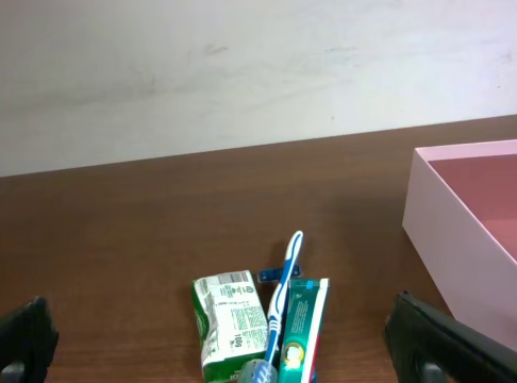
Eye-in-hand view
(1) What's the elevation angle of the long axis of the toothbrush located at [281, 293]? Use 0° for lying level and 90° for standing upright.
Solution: 3 deg.
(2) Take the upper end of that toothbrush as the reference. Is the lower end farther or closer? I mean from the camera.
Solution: Closer.
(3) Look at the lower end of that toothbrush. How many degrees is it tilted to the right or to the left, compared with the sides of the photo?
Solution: 14 deg to the left.
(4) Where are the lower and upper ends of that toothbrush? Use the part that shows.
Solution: [265, 361] and [297, 230]
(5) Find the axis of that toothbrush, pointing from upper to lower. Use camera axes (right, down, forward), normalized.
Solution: [-0.23, 0.48, -0.85]
